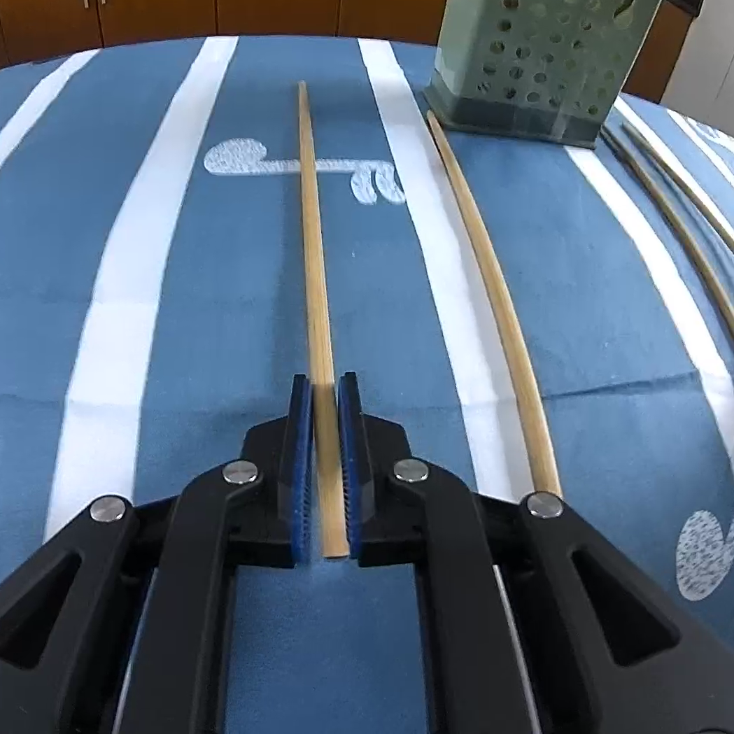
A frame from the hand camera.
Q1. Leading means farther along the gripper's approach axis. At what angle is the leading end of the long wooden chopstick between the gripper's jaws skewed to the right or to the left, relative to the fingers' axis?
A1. to the left by 4 degrees

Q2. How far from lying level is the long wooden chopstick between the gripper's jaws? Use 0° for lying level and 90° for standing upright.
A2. 1 degree

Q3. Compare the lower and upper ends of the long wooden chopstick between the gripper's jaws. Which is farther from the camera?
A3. the upper end

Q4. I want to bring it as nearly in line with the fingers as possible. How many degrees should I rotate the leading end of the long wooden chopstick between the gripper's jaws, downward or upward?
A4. turn it downward by 34 degrees

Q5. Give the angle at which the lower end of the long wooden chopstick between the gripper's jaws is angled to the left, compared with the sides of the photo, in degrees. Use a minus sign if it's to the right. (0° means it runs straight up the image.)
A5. -4

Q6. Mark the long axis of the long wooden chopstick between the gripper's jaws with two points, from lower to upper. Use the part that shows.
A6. (336,557) and (302,81)

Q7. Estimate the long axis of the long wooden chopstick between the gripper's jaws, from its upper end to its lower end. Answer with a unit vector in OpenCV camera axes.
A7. (0.12, 0.87, -0.48)

